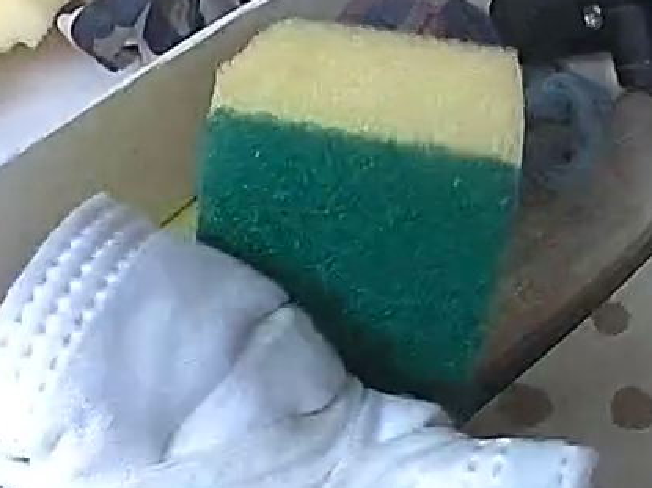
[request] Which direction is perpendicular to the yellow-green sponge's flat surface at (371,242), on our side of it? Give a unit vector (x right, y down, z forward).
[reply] (-0.04, 0.47, -0.88)
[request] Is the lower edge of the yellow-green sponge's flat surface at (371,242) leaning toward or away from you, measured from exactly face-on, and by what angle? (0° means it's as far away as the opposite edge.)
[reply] 28° away.
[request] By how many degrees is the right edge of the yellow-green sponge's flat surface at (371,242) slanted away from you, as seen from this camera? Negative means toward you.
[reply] 0
